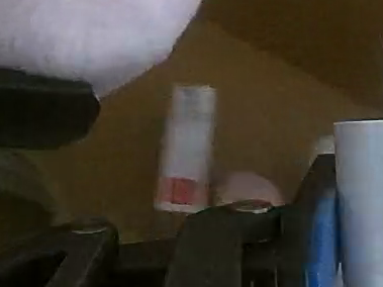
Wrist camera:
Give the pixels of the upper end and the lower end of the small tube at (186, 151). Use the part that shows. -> (193, 83) and (181, 218)
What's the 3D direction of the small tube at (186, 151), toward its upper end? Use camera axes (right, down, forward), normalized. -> x=0.08, y=-0.86, z=0.51
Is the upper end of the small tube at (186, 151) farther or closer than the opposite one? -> farther
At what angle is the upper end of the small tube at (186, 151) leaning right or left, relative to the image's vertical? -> 5° right
